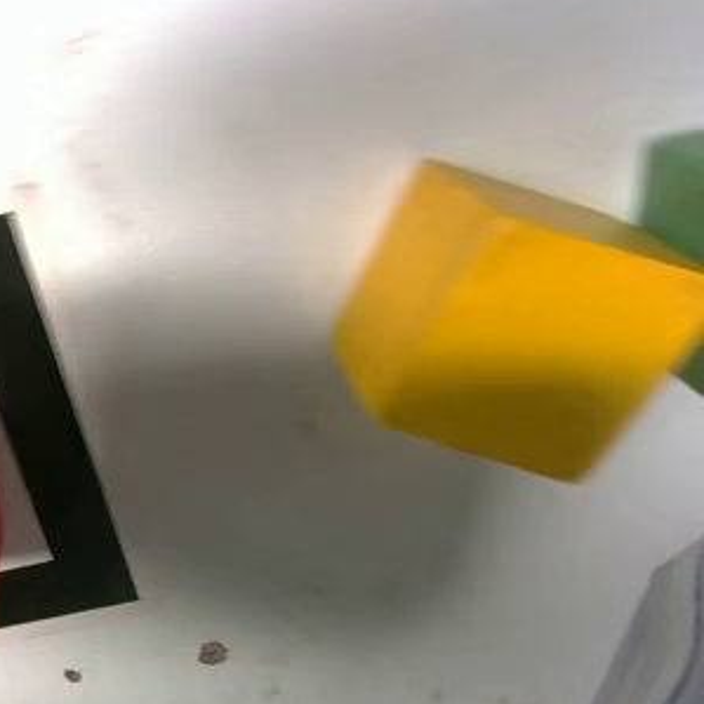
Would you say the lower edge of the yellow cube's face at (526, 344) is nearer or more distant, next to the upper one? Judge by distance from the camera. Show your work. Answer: Normal (right, down, forward): (0.22, 0.39, -0.89)
Result: More distant.
